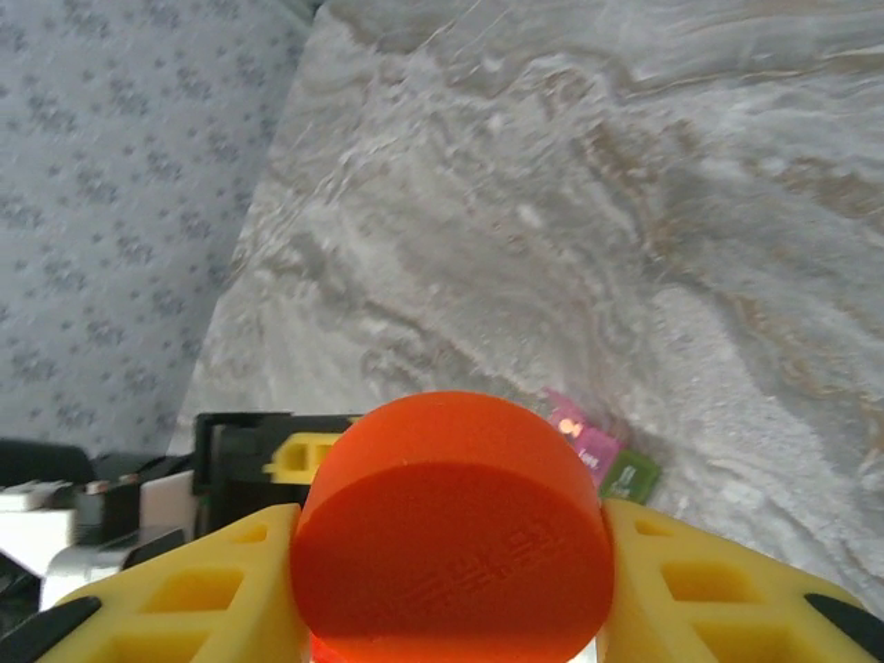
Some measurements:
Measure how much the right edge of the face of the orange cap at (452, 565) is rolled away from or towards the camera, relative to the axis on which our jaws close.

1° towards.

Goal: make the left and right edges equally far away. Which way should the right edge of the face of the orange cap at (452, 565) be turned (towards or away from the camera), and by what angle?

0°.

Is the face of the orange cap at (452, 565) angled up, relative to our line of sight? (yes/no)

No.

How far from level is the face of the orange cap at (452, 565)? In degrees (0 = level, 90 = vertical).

46°.

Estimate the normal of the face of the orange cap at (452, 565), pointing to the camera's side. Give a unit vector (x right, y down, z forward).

[-0.01, 0.34, -0.94]

